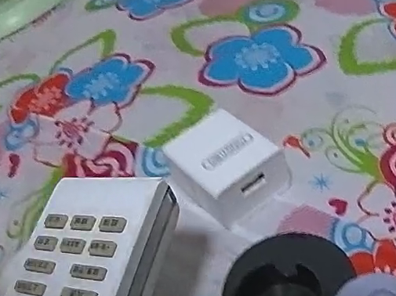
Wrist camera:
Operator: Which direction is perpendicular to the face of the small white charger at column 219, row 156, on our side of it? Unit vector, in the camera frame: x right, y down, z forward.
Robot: x=-0.27, y=-0.70, z=-0.66
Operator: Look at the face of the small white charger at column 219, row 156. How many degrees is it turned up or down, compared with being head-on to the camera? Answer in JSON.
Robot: {"direction": "up", "degrees": 45}
